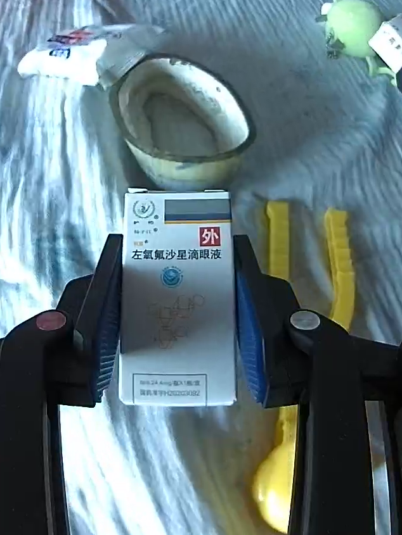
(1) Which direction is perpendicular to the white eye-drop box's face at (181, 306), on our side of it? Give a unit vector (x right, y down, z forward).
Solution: (0.08, -0.16, -0.98)
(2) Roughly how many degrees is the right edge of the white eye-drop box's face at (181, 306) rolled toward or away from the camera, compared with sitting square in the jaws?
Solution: away by 1°
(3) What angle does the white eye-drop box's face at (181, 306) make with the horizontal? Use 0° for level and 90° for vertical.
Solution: 13°
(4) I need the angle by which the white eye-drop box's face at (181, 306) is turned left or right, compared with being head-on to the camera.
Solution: right by 2°
